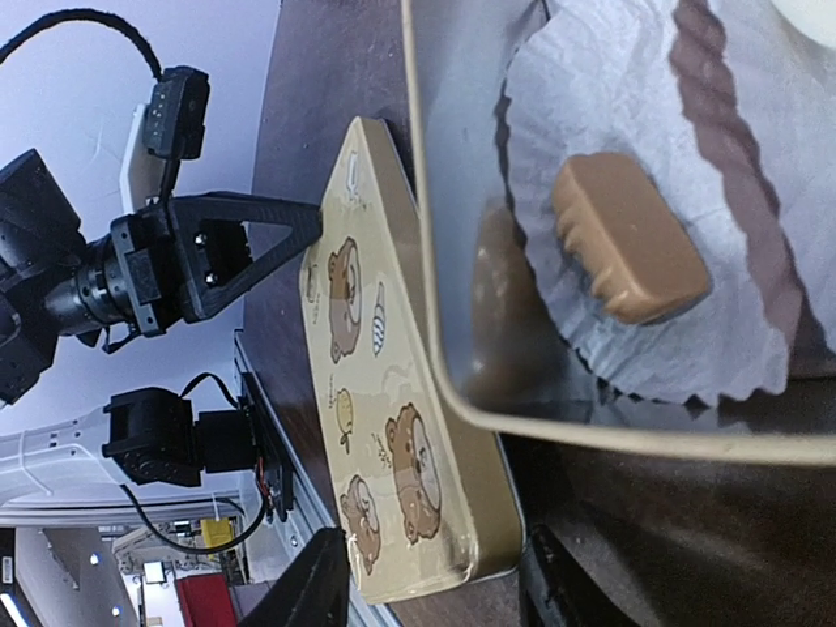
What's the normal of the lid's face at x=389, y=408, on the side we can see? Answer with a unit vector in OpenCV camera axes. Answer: x=-0.89, y=-0.05, z=-0.46
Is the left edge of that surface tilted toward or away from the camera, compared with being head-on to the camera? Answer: Away from the camera
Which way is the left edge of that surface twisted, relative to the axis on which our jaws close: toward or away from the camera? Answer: Away from the camera
